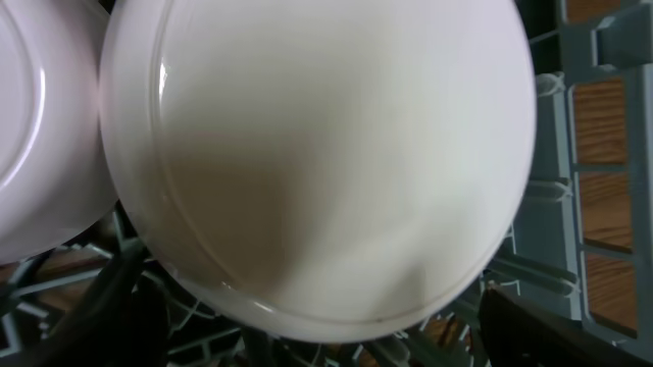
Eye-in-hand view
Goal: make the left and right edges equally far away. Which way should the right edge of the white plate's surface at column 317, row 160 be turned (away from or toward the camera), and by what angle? Turn it toward the camera by 19°
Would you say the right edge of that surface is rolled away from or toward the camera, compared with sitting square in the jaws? Away from the camera
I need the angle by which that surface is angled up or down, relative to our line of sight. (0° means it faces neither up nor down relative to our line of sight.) Down by 1°
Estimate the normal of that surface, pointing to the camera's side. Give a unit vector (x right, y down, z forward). (0.34, 0.08, -0.94)
